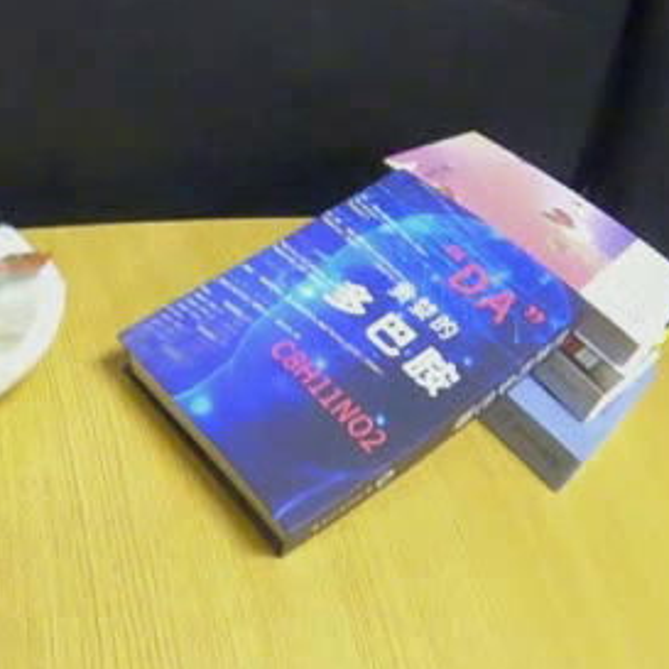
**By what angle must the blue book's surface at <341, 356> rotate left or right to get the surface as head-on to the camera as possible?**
Turn it left by 6°

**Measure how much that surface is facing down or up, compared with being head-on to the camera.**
Up by 36°

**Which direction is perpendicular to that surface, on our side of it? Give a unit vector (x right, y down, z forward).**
[0.08, -0.61, -0.79]

